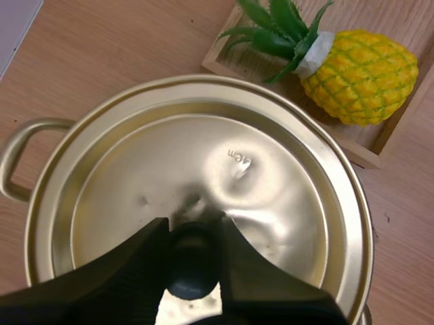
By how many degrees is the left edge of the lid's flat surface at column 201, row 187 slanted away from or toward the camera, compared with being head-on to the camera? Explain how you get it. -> Normal (right, down, forward): [-0.03, 0.05, -1.00]
Result: 5° away
